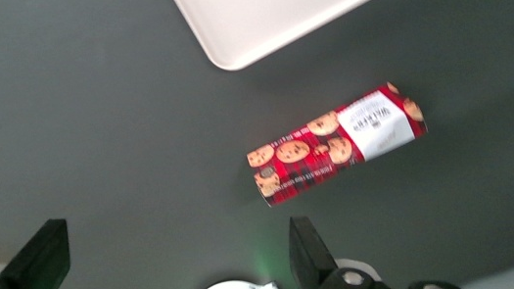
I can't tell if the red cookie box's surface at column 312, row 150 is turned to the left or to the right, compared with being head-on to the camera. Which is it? Left.
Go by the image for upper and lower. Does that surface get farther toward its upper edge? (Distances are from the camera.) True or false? True.
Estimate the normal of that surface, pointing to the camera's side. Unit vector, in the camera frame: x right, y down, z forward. x=-0.37, y=-0.61, z=-0.71
